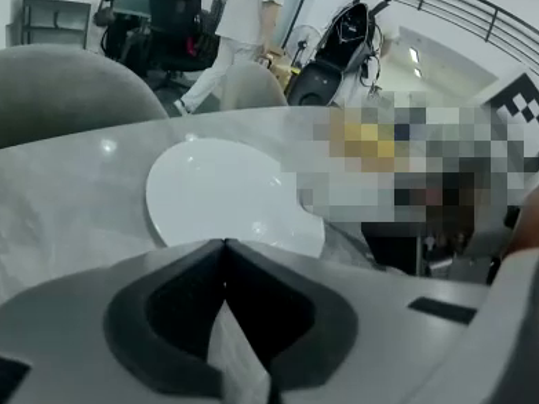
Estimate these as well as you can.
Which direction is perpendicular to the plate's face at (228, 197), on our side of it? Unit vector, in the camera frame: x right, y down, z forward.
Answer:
(0.49, -0.55, -0.68)
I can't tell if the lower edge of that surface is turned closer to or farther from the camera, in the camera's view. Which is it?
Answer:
closer
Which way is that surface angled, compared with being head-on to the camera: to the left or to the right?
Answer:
right
